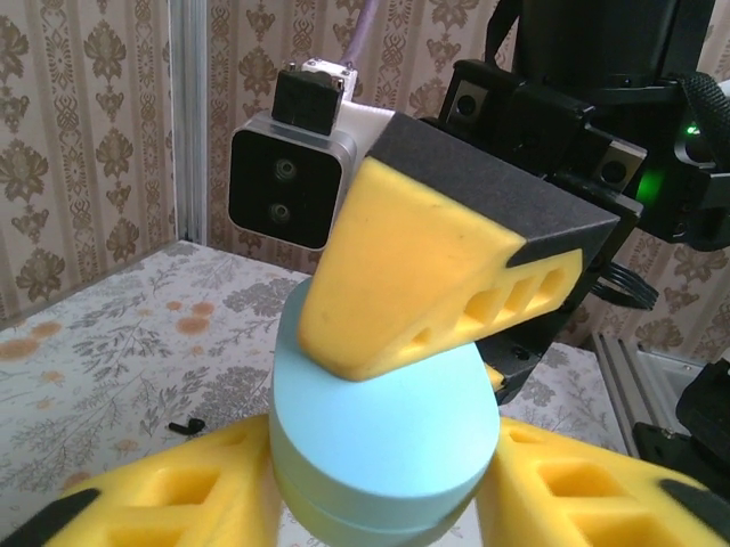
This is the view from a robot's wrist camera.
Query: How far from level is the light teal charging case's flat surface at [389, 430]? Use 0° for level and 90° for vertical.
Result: 14 deg.
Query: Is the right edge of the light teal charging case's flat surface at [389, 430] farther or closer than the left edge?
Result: Farther.
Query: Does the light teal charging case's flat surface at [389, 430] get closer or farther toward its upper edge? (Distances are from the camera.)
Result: Farther.
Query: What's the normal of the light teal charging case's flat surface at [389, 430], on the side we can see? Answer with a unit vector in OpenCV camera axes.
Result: (0.17, -0.76, -0.63)
